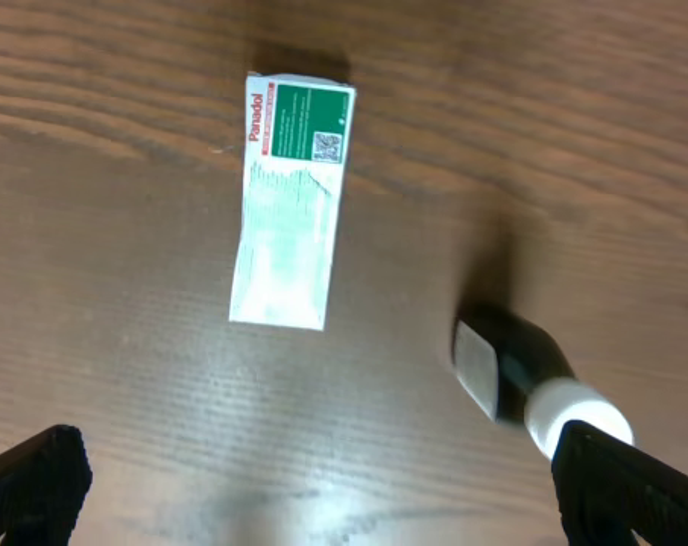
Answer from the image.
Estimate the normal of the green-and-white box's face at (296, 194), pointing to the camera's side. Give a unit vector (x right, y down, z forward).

x=0.14, y=0.19, z=-0.97

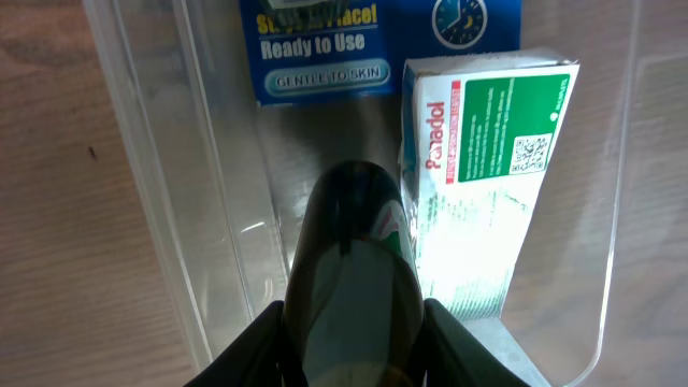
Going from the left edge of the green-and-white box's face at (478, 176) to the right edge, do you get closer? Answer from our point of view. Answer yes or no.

No.

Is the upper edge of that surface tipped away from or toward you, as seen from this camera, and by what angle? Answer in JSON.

{"direction": "toward", "degrees": 32}

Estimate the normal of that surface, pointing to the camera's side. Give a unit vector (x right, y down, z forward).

x=0.10, y=0.52, z=-0.85

